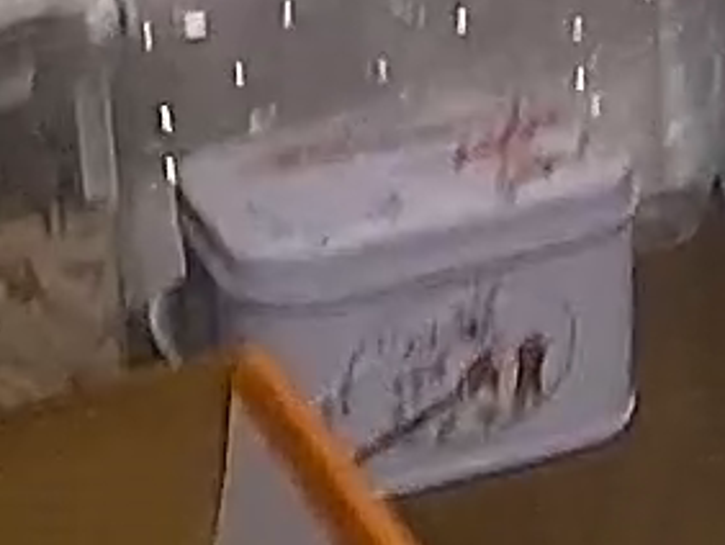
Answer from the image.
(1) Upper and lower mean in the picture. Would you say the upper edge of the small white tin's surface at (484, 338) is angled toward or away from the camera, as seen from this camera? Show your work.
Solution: Normal (right, down, forward): (0.37, 0.30, -0.88)
Result: Toward.
